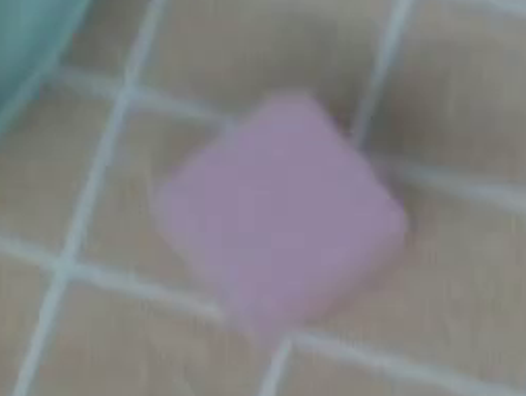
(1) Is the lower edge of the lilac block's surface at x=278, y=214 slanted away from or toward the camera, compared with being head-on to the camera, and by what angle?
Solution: 14° toward the camera.
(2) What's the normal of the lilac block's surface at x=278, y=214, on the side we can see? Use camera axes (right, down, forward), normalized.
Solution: (-0.02, -0.25, -0.97)
